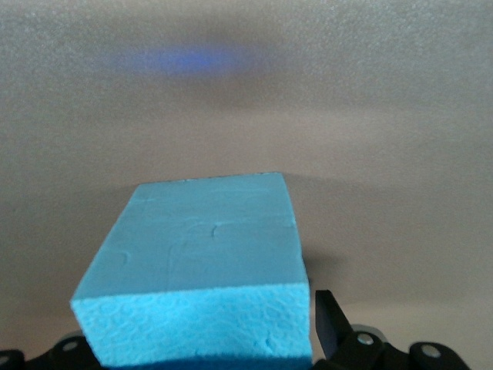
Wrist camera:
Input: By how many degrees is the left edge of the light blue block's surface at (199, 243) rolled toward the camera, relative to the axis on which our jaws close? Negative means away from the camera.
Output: -3
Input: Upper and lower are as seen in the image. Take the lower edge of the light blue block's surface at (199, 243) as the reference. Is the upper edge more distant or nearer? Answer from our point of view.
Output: More distant
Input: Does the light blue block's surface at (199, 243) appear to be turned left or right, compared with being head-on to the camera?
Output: Left
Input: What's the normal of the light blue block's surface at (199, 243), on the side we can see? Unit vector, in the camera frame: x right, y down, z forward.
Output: [-0.07, -0.88, -0.47]
